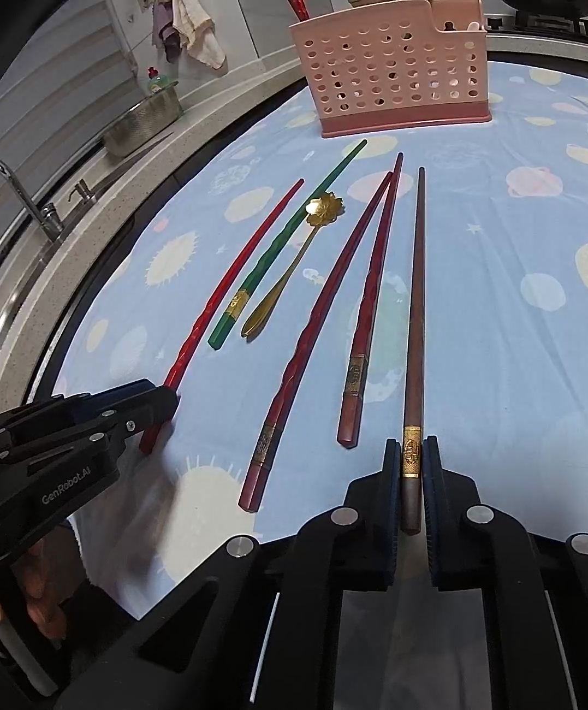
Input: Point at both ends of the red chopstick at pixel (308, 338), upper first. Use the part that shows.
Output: (390, 172) and (247, 511)
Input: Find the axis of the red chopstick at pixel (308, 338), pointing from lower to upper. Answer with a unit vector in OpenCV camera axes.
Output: x=0.36, y=-0.85, z=0.38
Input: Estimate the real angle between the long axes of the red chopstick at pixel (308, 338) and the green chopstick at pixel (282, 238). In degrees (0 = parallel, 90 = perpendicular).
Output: 3°
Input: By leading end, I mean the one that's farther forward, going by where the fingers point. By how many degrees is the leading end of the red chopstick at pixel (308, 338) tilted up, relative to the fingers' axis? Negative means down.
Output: 48
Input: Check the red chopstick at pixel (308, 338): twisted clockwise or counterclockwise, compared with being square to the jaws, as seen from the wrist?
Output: clockwise
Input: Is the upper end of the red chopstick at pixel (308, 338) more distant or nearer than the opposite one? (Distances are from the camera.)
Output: more distant
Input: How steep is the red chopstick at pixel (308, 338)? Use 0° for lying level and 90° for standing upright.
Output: 0°
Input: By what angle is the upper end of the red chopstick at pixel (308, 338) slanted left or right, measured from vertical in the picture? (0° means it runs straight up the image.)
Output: 23° right
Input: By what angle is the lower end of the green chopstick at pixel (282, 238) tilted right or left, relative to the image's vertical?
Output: 37° left
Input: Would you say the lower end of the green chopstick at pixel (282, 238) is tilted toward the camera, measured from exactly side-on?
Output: yes
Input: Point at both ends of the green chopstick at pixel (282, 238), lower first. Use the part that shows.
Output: (212, 347) and (366, 139)
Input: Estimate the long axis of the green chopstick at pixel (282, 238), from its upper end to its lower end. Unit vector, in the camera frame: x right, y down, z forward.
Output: x=-0.41, y=0.84, z=-0.36
